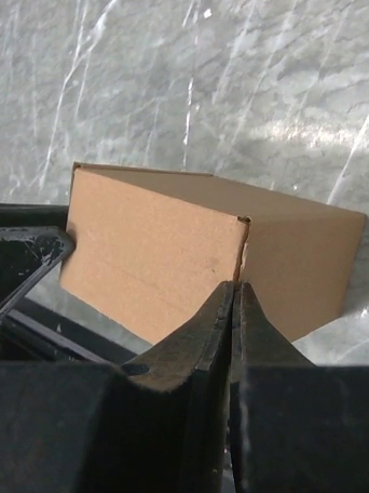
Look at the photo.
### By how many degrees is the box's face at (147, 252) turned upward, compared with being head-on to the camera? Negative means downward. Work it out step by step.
Normal (right, down, forward): [-0.71, 0.03, -0.70]
Result: -4

